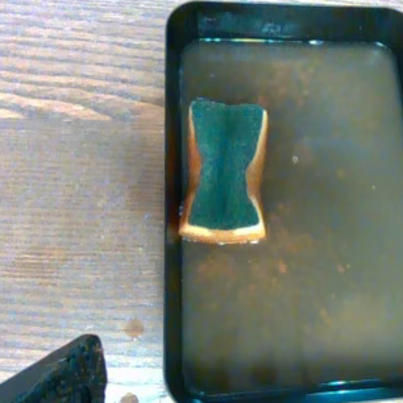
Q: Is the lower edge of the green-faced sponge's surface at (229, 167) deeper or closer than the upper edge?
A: Closer.
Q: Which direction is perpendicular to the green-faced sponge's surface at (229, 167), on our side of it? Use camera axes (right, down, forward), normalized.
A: (-0.01, -0.29, -0.96)
